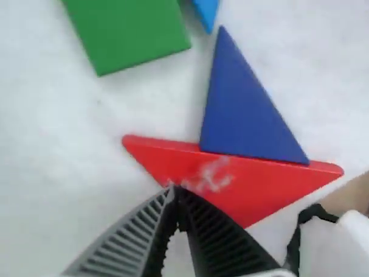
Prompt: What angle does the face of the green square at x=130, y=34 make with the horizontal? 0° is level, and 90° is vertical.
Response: 1 degree

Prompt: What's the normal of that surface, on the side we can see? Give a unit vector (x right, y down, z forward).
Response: [0.04, 0.38, -0.93]

